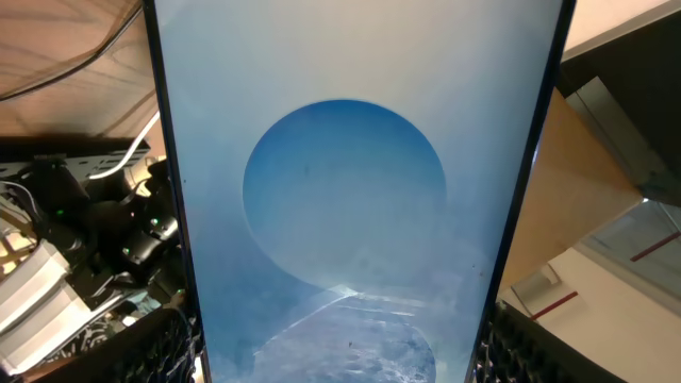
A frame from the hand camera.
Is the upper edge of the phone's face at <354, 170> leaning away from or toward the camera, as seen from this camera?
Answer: toward the camera
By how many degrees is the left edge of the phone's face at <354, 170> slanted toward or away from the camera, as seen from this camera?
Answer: 2° toward the camera
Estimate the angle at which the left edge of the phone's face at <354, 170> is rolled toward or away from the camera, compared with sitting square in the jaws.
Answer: 0°
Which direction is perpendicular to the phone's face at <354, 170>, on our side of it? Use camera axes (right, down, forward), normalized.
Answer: [-0.01, 0.37, -0.93]
